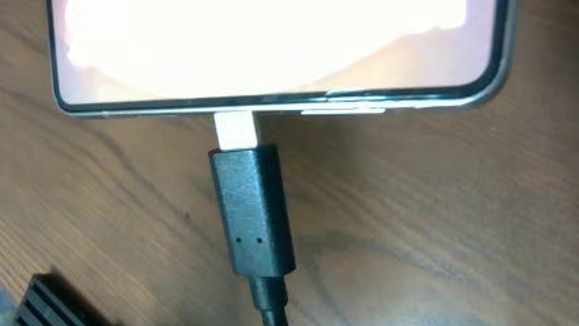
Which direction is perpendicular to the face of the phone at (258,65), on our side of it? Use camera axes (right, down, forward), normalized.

x=-0.38, y=0.08, z=-0.92

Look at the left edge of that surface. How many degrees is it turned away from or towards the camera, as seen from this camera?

27 degrees away

